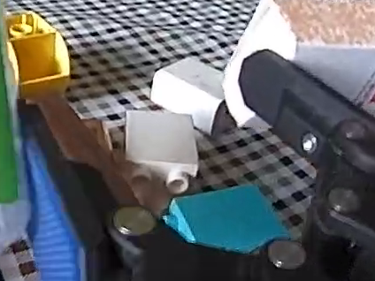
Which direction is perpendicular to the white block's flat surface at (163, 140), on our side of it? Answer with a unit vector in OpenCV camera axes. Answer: [0.19, -0.80, -0.57]
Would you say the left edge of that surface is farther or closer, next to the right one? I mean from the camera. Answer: closer
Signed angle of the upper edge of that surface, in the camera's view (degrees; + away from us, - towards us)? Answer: 54
